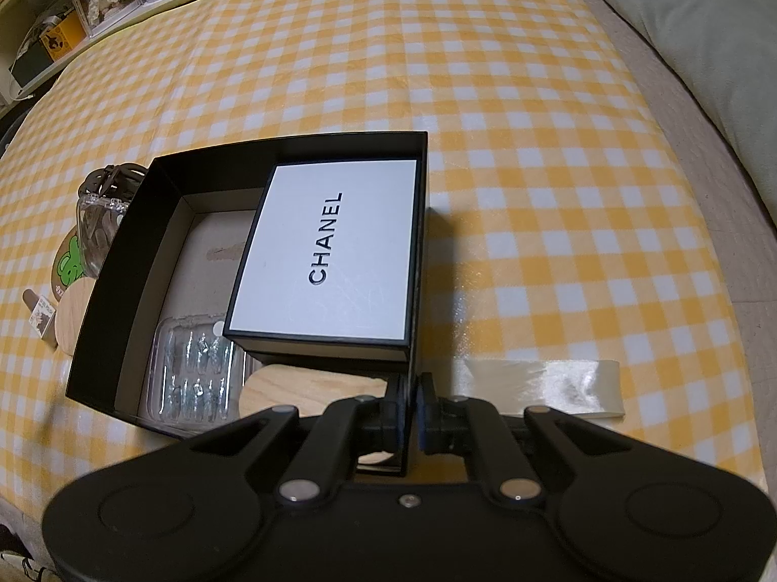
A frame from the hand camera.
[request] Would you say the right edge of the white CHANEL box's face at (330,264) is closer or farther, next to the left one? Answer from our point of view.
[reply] Closer.
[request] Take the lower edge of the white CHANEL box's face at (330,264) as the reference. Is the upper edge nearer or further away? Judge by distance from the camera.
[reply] Further away.
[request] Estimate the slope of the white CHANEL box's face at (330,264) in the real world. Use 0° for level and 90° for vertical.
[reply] 3°.
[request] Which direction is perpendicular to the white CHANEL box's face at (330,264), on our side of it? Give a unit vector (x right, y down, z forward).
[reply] [-0.11, -0.42, -0.90]
